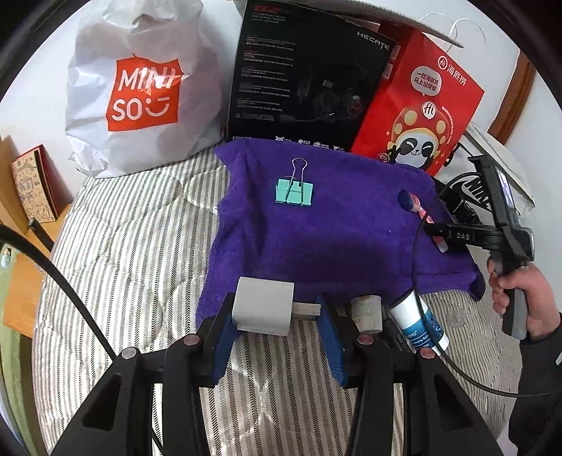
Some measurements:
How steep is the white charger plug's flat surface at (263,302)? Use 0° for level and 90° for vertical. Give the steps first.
Normal (right, down, forward): [0.03, -0.58, -0.81]
Up: [0.18, -0.61, -0.77]
Result: 9°
